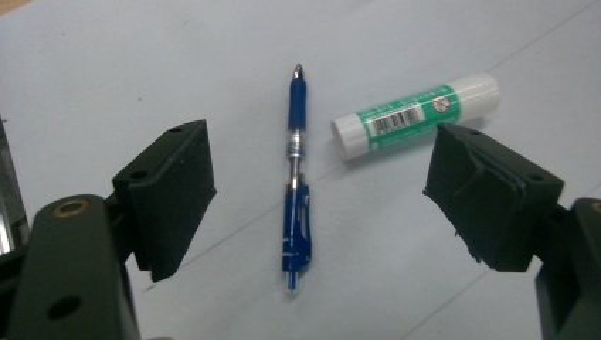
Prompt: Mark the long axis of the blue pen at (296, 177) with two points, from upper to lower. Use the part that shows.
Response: (297, 64) and (296, 292)

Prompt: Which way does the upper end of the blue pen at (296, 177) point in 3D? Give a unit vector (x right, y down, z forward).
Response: (0.00, -0.94, 0.35)

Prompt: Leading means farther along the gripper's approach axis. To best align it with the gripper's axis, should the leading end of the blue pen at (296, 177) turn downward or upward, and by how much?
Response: turn it 52° downward

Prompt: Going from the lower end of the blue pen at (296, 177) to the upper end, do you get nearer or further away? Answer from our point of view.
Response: further away

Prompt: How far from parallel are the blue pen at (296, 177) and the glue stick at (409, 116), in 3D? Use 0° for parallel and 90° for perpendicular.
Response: 72°

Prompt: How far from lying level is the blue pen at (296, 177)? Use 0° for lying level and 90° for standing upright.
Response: 2°

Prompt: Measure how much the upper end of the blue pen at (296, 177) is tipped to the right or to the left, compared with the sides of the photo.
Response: 0°

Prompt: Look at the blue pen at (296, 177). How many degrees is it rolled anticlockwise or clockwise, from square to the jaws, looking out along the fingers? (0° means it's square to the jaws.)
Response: 0°

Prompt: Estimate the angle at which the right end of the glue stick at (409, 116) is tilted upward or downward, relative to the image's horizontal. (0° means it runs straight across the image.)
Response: 18° upward

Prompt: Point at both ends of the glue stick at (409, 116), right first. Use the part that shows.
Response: (497, 87) and (334, 141)

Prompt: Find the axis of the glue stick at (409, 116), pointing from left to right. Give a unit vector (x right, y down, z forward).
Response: (0.95, -0.32, 0.03)

